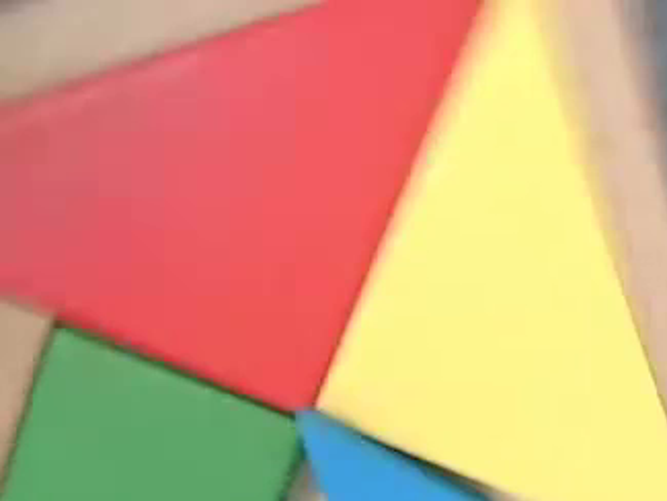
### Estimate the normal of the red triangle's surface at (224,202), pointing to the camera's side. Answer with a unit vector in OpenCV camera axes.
[-0.14, 0.12, -0.98]

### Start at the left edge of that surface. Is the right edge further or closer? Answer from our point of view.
closer

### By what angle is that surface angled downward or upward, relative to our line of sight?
down by 5 degrees

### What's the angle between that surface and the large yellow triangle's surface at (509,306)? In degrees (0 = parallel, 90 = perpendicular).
2 degrees

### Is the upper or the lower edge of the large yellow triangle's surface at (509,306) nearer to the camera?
upper

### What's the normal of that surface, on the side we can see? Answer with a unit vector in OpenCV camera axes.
[-0.10, 0.12, -0.99]

